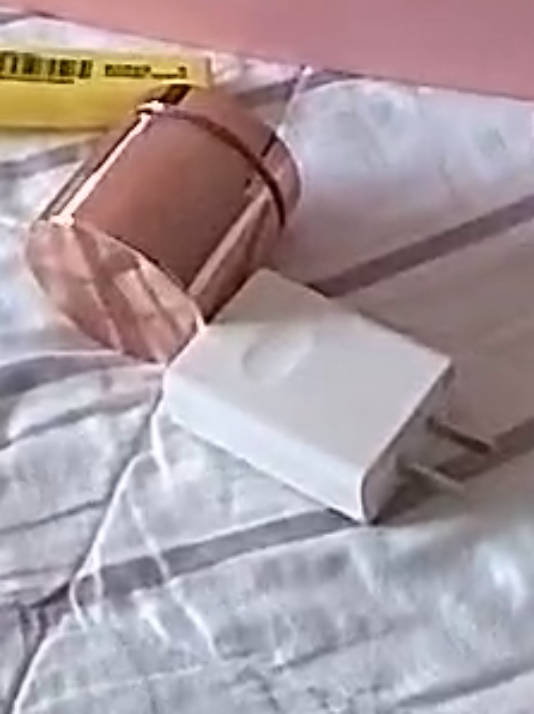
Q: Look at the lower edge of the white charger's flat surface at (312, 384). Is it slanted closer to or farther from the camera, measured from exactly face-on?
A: Closer.
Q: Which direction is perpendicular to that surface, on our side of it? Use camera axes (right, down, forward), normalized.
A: [-0.10, -0.55, -0.83]
